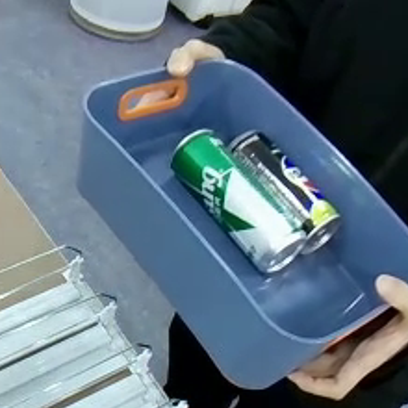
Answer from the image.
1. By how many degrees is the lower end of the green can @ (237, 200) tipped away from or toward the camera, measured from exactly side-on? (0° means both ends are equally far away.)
18 deg toward
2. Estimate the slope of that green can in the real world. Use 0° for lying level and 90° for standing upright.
3 deg
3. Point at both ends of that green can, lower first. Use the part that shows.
(290, 262) and (181, 140)
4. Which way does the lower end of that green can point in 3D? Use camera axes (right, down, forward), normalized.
[0.62, 0.71, -0.33]
